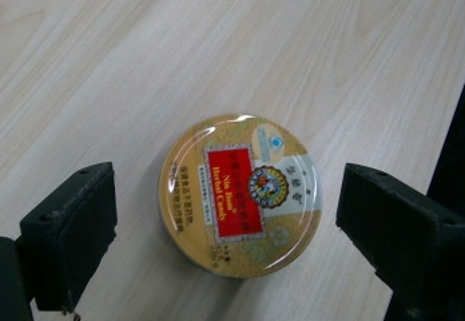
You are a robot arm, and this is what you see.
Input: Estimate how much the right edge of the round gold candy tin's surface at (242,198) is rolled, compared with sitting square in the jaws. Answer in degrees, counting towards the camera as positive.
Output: -4
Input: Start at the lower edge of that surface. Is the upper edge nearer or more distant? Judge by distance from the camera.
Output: more distant
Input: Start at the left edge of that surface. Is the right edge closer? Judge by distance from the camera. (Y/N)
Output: N
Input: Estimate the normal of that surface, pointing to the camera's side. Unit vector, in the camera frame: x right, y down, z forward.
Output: x=0.17, y=-0.28, z=-0.94
